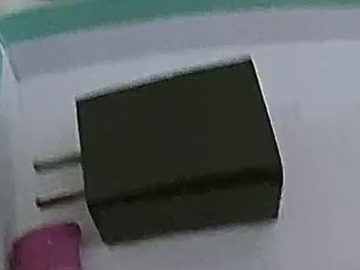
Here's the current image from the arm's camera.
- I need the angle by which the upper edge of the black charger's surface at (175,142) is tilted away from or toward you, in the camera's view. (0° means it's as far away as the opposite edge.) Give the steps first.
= Normal (right, down, forward): (-0.12, -0.54, -0.83)
Result: 33 deg away.
